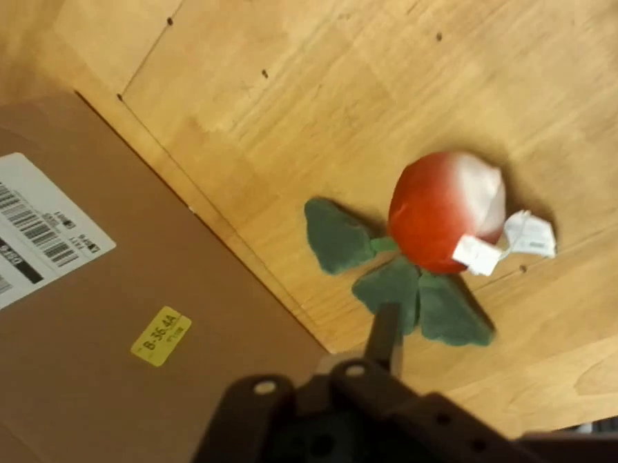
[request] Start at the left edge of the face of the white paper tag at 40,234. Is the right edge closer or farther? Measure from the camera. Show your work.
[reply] Normal (right, down, forward): [0.51, -0.52, -0.69]
Result: farther
